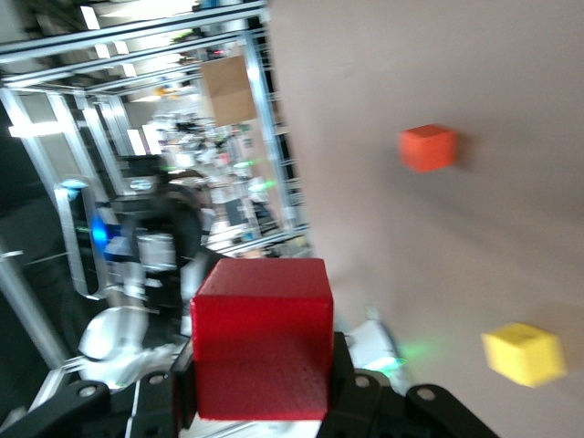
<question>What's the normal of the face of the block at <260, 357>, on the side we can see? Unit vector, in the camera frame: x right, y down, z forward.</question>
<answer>x=-0.03, y=0.15, z=-0.99</answer>
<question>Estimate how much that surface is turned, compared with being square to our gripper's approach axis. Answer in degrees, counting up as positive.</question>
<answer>-2</answer>
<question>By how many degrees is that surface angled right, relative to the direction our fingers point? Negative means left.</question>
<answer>-2</answer>
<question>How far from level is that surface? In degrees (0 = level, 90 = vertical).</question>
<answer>77 deg</answer>
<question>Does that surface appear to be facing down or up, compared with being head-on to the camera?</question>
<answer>down</answer>
